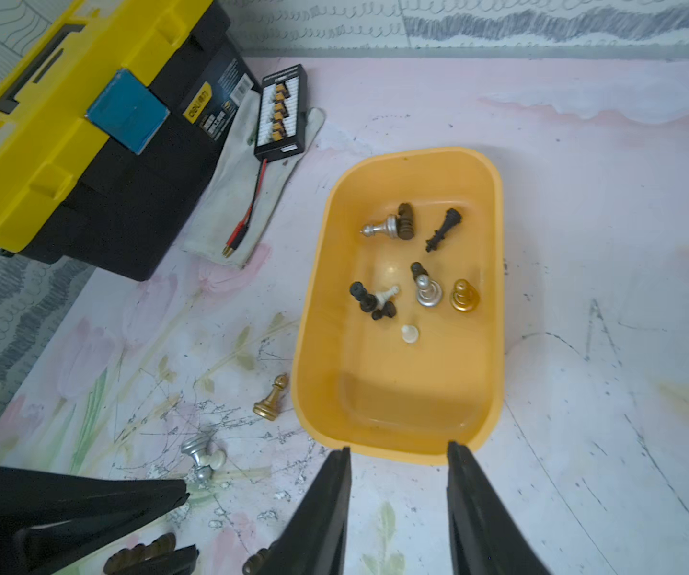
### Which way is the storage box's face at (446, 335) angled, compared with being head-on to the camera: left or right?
left

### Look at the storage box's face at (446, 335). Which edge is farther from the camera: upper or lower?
upper

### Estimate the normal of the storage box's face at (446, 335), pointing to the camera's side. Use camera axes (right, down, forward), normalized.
(-0.42, -0.35, -0.84)

